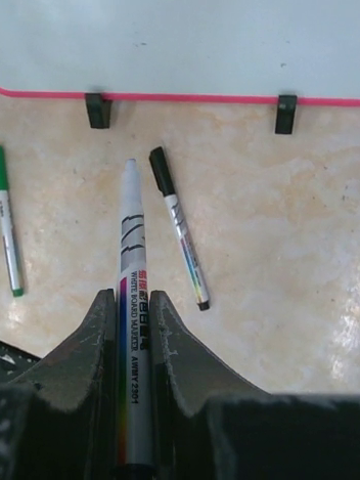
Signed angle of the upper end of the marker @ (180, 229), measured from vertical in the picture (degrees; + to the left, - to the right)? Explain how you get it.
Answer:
Ends: upper (154, 148); lower (207, 309)
Result: 18
